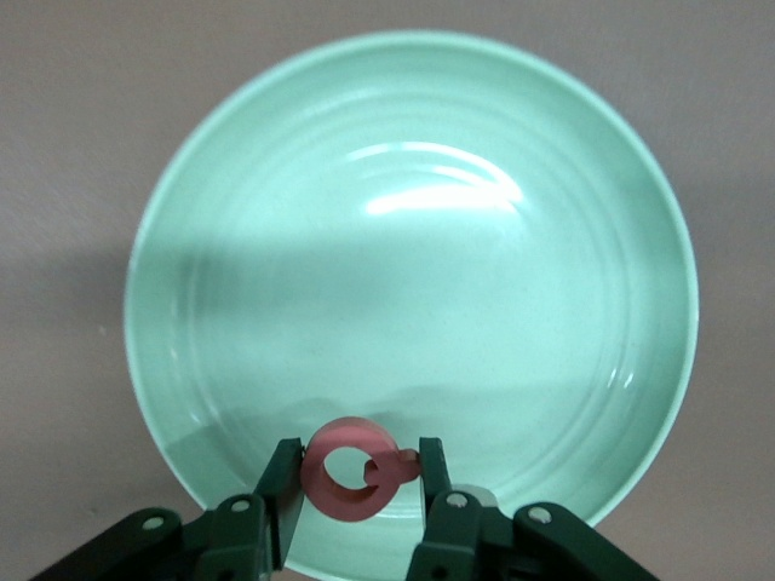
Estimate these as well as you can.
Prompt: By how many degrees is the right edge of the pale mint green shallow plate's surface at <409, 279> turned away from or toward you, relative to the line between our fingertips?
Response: 0 deg

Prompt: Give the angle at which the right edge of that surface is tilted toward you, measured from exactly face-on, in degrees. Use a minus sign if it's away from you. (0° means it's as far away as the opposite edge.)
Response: -3

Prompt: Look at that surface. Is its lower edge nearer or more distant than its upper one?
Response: more distant

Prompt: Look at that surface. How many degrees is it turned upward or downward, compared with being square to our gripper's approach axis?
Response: down by 4 deg

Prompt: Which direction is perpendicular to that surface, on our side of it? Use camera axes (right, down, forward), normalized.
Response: [0.00, 0.17, -0.98]

